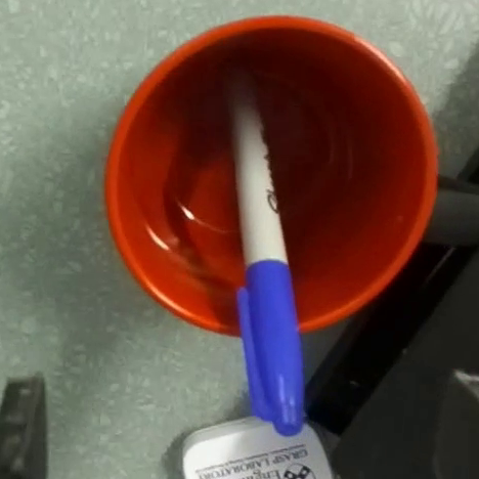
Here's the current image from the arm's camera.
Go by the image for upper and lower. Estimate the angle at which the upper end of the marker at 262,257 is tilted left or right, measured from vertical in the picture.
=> 6 degrees left.
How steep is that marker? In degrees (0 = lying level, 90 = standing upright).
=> 48 degrees.
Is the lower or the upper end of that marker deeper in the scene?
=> Upper.
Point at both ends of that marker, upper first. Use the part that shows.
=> 243,75 and 281,436
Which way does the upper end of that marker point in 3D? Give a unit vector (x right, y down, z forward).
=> x=-0.08, y=-0.83, z=0.56
